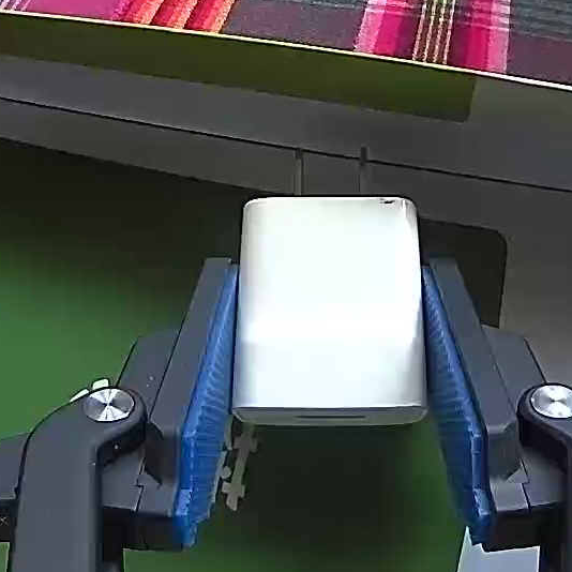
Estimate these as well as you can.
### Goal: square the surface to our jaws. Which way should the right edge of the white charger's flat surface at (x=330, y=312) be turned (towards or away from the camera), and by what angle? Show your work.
Normal (right, down, forward): (-0.06, -0.39, -0.92)
Line between the fingertips: (1.00, 0.01, -0.05)
Result: turn it 1 degree away from the camera

